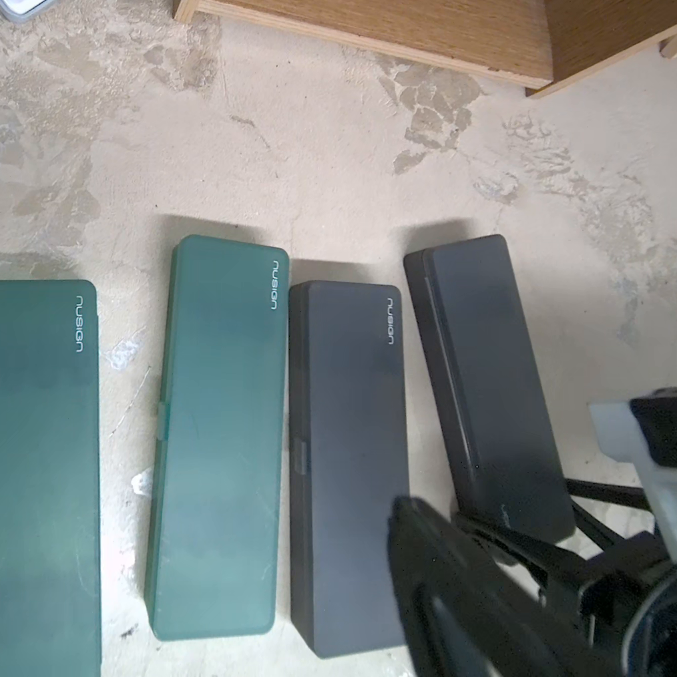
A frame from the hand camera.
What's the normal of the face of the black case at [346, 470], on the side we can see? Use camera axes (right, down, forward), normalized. [0.56, -0.01, -0.83]
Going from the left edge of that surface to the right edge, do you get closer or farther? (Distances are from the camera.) Farther
